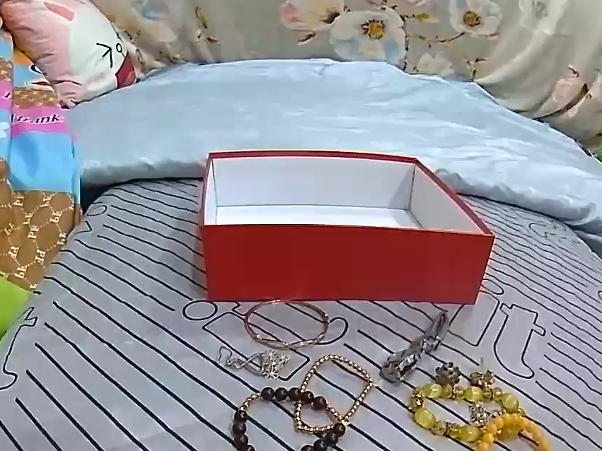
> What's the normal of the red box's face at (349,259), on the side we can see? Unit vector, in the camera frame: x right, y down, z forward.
(0.13, 0.47, -0.88)
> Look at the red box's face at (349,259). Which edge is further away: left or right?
the right edge
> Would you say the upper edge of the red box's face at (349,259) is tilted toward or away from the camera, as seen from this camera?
toward the camera
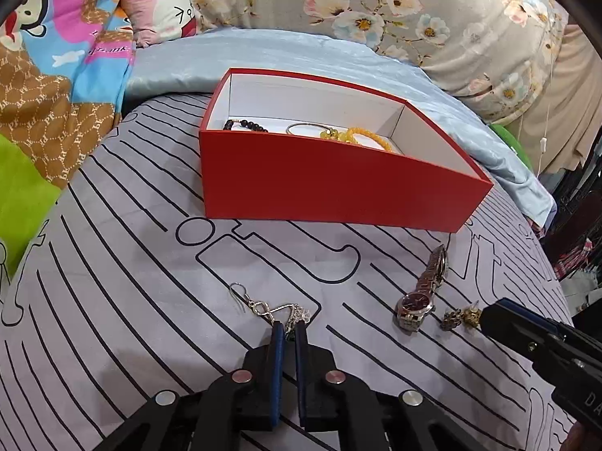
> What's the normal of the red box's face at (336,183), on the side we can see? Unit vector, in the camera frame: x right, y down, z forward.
(0.13, 0.76, -0.64)
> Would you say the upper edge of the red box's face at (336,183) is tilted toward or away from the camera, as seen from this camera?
toward the camera
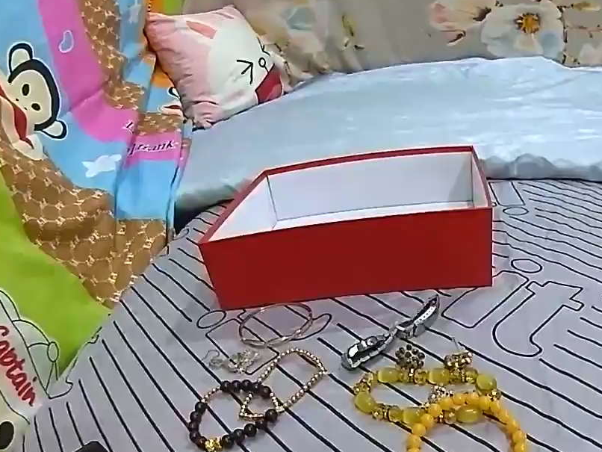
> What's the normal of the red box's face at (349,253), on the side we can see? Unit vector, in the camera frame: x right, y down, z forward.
(-0.21, 0.44, -0.87)
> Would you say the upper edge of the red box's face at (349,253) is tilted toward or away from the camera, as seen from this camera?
toward the camera
